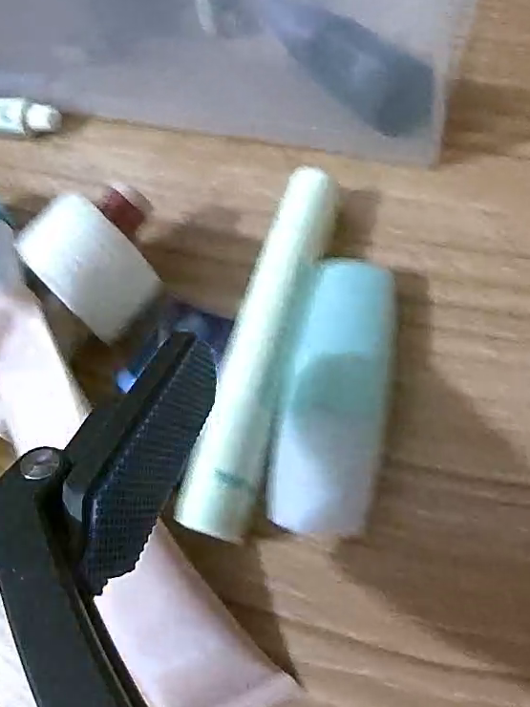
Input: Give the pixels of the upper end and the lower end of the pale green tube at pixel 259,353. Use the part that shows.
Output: 314,168 and 212,538
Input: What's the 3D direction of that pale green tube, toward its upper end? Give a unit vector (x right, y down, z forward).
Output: [0.26, -0.90, 0.35]
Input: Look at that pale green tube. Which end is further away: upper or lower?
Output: Upper
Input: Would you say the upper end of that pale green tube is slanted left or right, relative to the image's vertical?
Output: Right
